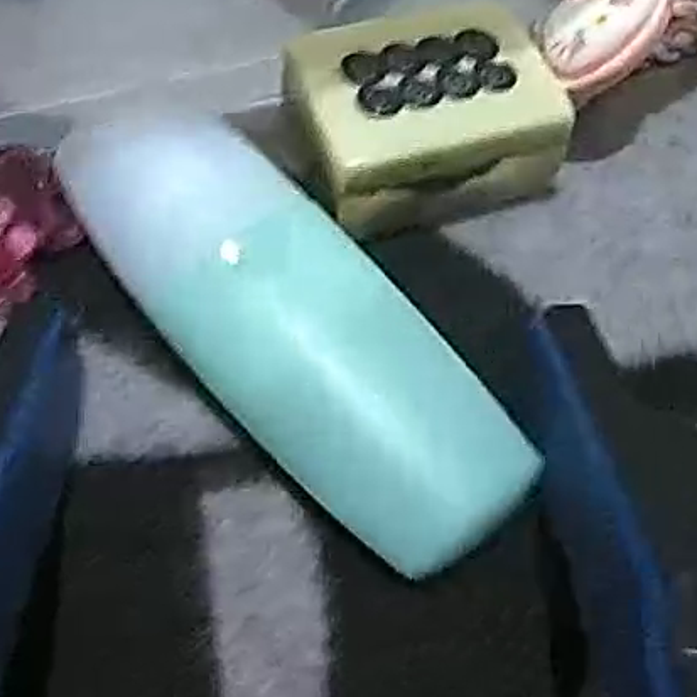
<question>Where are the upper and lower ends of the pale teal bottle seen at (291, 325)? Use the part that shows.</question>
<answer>(98, 111) and (491, 532)</answer>
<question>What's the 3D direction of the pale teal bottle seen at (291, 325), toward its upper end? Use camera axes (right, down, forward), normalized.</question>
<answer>[-0.67, -0.70, 0.25]</answer>
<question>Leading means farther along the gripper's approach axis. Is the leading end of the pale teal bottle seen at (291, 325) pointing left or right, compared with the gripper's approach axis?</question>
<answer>left</answer>
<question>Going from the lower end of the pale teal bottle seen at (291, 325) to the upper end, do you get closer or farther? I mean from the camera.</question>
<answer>farther</answer>
